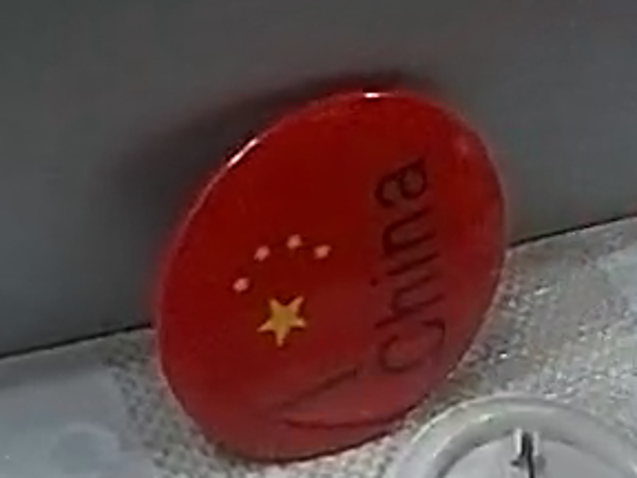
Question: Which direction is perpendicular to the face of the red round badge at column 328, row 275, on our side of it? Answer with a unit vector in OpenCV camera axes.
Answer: x=0.47, y=0.40, z=-0.79

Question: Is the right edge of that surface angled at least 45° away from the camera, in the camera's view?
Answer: No

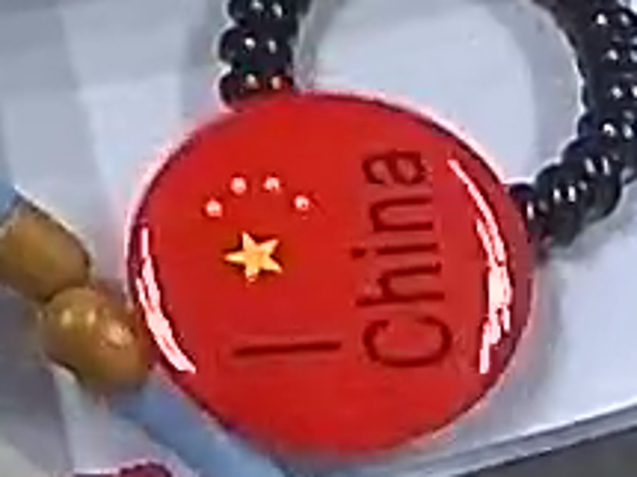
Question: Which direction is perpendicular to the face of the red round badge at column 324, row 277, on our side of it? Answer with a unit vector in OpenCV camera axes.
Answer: x=0.09, y=-0.34, z=-0.93

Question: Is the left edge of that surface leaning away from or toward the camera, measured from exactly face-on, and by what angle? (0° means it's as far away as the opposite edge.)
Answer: 6° toward

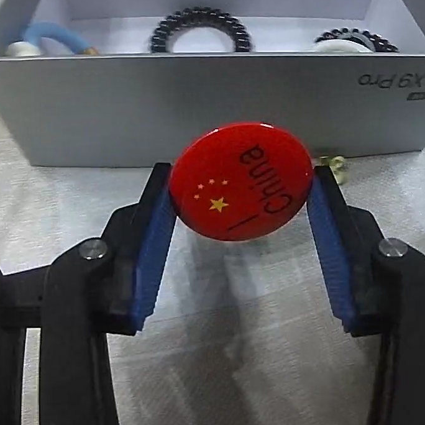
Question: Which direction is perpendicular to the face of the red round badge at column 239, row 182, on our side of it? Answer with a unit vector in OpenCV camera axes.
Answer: x=0.07, y=0.61, z=-0.79

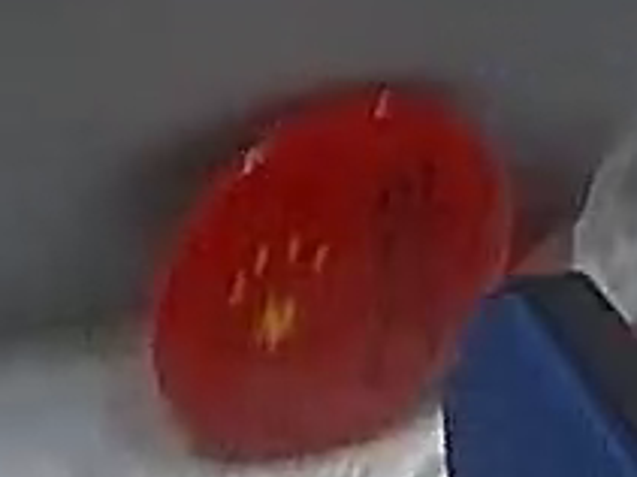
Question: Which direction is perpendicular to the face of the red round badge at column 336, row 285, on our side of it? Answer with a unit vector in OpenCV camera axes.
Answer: x=0.47, y=0.41, z=-0.78

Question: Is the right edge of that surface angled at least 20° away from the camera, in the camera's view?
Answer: Yes

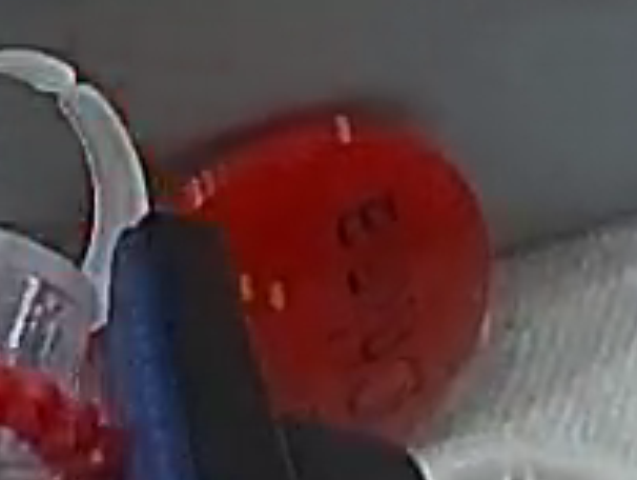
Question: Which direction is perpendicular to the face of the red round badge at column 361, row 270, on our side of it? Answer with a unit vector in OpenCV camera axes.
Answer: x=0.49, y=0.43, z=-0.76

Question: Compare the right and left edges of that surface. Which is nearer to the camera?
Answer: Left

